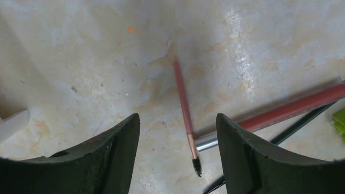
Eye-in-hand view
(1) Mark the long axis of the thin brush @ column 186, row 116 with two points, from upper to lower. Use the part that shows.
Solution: column 175, row 60 and column 199, row 177
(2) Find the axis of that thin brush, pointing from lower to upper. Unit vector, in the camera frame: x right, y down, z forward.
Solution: [-0.20, -0.91, -0.37]
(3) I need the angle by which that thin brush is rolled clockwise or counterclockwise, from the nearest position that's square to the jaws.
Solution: counterclockwise by 13°
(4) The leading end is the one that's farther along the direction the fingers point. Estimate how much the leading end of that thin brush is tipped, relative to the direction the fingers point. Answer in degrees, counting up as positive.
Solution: 61
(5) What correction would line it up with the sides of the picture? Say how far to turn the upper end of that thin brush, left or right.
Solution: turn it right by 12°
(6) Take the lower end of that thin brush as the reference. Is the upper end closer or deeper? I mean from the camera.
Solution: closer
